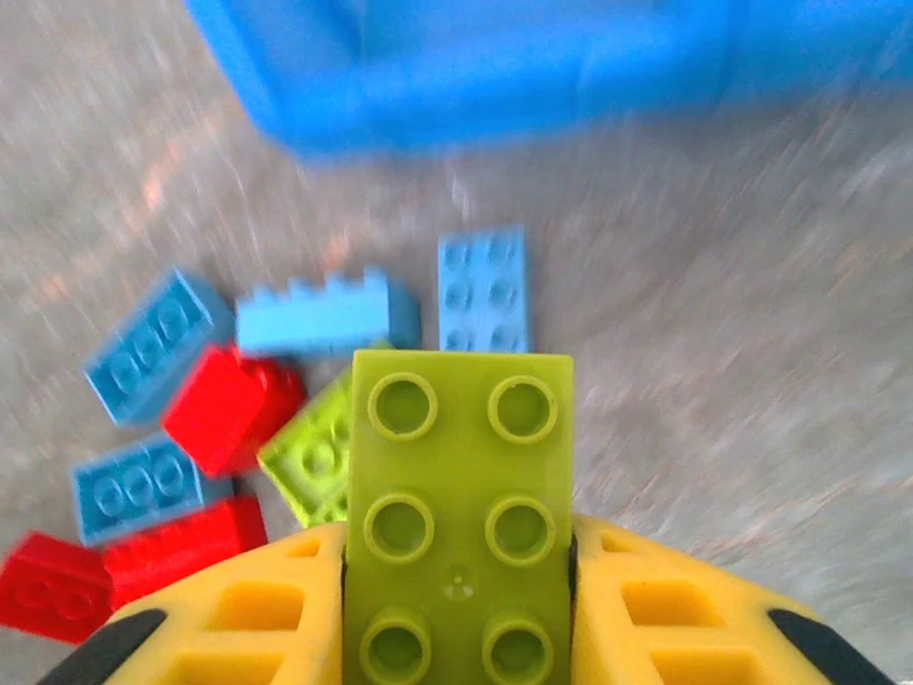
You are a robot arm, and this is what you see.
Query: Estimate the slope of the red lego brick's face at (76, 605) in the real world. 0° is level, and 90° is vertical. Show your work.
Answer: Normal (right, down, forward): (0.16, 0.11, -0.98)
Up: (-0.30, -0.12, -0.95)
Result: 30 degrees
